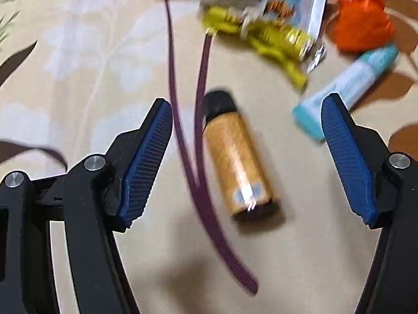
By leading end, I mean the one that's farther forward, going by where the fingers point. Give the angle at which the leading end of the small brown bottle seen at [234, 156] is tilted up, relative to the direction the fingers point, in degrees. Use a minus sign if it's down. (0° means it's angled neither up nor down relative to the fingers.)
26
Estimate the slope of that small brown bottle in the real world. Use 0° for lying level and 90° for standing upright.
1°.
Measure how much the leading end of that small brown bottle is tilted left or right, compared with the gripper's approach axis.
18° left.
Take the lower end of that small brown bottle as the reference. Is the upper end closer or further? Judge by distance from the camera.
Further.
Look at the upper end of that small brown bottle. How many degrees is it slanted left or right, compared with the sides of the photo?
17° left.
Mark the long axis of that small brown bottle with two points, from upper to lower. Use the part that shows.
[214, 90] and [255, 220]
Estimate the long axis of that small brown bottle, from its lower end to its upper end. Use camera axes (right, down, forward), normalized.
[-0.21, -0.88, 0.42]
